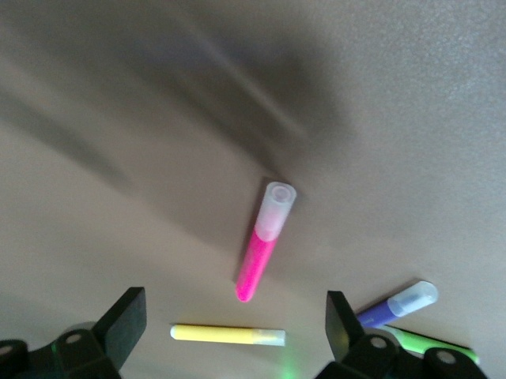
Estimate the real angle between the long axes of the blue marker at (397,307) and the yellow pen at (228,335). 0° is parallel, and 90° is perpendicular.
57 degrees.
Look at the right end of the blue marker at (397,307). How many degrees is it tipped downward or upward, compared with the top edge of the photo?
26 degrees up.
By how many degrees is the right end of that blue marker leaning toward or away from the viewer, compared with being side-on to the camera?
39 degrees toward.
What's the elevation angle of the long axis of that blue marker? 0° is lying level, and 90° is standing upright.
2 degrees.
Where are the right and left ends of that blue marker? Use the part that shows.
(435,288) and (361,324)
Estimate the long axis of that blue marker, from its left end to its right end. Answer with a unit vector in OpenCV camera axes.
(0.39, -0.61, -0.69)
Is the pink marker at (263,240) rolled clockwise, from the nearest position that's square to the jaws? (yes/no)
Yes.
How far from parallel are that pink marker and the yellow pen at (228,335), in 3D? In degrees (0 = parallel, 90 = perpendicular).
71 degrees.
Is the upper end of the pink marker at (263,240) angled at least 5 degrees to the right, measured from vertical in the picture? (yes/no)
Yes.
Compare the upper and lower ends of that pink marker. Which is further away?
Lower.
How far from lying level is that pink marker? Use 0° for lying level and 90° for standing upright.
2 degrees.
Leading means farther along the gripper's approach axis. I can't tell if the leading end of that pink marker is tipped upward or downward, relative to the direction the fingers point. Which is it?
Down.
